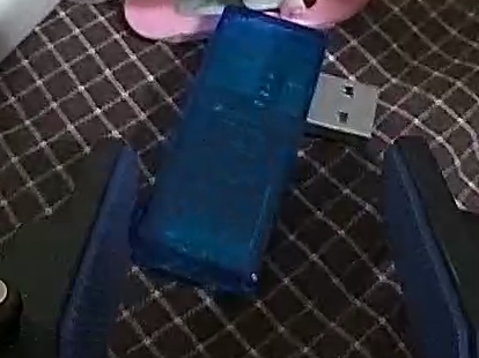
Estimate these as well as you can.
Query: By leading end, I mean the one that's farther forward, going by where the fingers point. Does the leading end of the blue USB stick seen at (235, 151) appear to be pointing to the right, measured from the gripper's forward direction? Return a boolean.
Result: True
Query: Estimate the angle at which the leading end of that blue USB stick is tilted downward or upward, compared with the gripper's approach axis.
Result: 37 degrees upward.
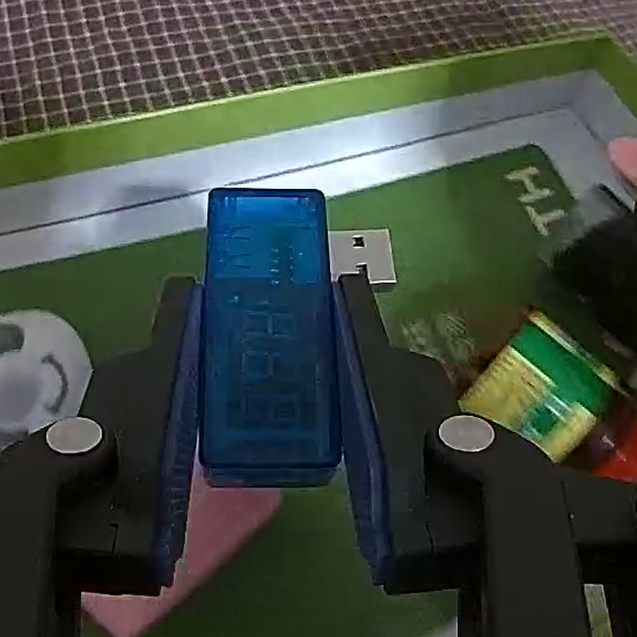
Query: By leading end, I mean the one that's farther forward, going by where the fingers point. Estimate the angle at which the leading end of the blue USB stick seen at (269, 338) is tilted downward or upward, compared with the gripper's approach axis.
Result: 39 degrees upward.
